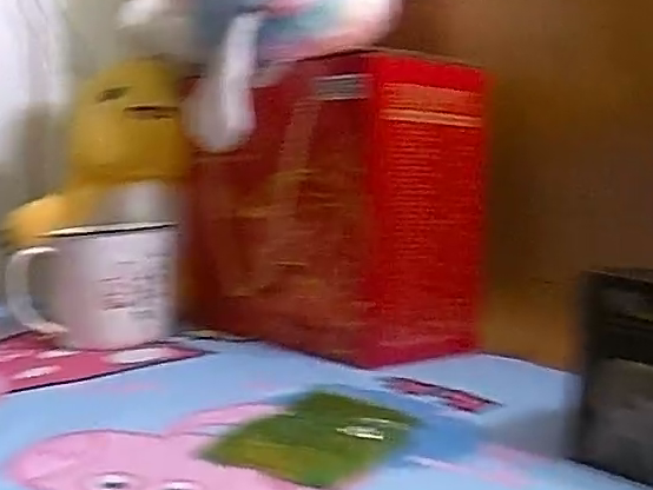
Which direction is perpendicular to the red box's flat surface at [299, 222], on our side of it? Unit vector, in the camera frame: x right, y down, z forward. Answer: x=-0.76, y=0.05, z=-0.65
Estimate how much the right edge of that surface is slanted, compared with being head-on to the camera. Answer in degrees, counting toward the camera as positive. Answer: 51
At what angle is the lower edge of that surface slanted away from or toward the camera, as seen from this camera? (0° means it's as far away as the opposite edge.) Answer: 4 deg away
